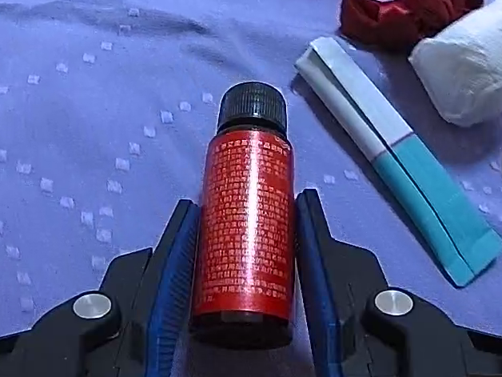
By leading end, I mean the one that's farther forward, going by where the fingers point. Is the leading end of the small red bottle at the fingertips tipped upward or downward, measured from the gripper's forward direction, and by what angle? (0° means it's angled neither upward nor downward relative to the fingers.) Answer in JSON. {"direction": "up", "degrees": 31}
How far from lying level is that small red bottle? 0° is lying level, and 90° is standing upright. 3 deg
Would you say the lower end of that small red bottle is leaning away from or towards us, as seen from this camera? towards
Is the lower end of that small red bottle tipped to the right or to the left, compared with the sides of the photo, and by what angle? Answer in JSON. {"direction": "left", "degrees": 3}
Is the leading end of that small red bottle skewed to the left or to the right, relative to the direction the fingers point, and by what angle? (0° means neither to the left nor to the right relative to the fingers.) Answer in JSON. {"direction": "right", "degrees": 4}
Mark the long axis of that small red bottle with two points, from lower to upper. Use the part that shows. <238, 348> and <253, 82>
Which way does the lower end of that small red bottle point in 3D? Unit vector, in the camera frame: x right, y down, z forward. x=-0.04, y=0.85, z=-0.53
